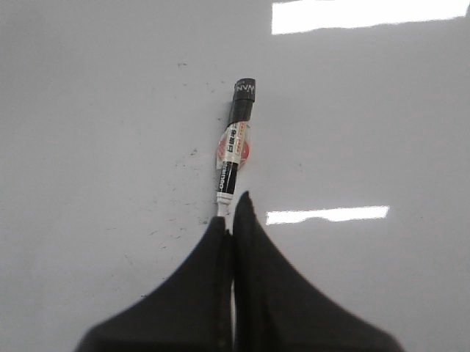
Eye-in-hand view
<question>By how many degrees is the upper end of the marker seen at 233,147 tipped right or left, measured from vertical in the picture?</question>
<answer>right by 10 deg</answer>
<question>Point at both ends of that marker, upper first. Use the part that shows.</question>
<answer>245,77 and 221,216</answer>
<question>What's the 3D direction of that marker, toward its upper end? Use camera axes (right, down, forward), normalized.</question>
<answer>[0.17, -0.98, 0.01]</answer>
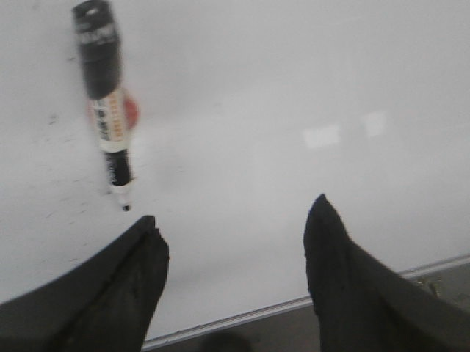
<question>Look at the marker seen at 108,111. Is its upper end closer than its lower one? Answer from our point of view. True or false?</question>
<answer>true</answer>
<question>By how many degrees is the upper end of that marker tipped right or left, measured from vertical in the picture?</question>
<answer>left by 9 deg</answer>
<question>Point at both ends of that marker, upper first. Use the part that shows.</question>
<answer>90,0 and 125,211</answer>
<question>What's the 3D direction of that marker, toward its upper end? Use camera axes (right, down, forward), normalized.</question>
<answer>[0.08, -0.74, -0.67]</answer>
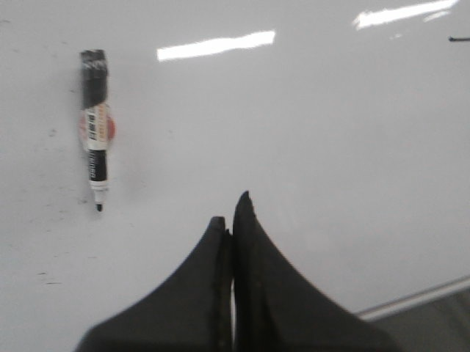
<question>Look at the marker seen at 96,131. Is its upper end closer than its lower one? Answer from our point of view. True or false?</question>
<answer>true</answer>
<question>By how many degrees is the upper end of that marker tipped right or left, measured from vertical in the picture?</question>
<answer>left by 2 deg</answer>
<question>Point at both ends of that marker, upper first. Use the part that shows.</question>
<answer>93,49 and 98,211</answer>
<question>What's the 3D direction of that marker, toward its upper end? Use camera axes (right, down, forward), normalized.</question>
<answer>[0.07, -0.95, -0.30]</answer>
